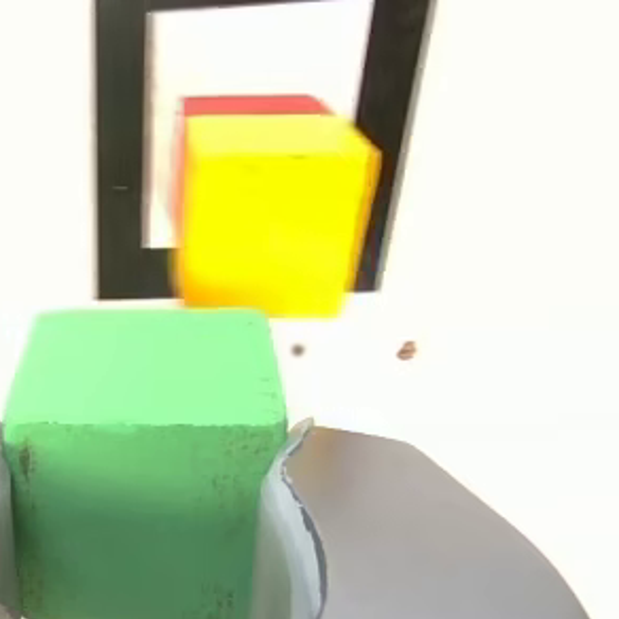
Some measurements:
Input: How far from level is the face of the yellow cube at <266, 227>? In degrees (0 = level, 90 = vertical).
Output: 4°
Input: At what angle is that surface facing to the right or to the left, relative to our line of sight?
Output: 8° to the right
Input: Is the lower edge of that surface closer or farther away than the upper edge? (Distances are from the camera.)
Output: farther away
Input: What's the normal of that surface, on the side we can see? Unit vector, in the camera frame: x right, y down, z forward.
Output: x=0.16, y=0.44, z=-0.88
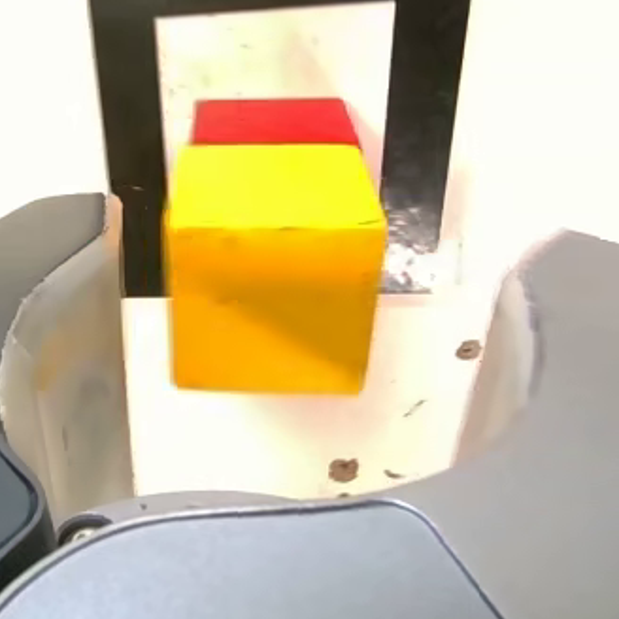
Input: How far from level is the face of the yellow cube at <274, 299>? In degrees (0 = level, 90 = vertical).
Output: 2°
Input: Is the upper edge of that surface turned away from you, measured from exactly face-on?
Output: no
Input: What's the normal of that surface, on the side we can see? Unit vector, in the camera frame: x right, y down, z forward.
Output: x=0.08, y=0.53, z=-0.84
